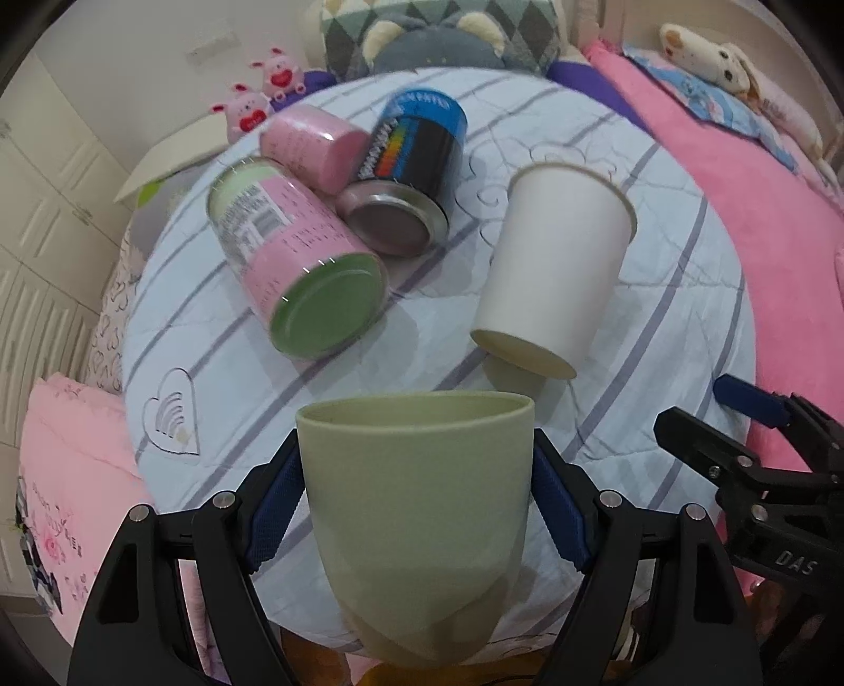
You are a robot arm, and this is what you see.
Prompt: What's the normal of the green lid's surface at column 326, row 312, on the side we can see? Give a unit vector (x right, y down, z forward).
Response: (0.61, 0.69, -0.38)

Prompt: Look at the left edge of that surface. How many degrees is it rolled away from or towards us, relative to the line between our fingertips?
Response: 37 deg towards us

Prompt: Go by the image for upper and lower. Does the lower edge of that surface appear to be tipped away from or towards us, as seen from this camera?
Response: away from us

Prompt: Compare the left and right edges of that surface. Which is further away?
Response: the right edge

